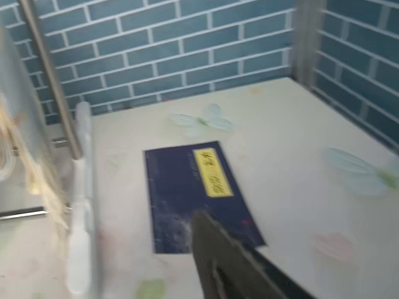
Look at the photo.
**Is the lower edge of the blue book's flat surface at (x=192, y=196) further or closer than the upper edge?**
Closer.

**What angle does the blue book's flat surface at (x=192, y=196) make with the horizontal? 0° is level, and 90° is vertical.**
3 deg.

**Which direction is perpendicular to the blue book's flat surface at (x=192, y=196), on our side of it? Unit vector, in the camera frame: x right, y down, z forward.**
[-0.06, -0.74, -0.67]

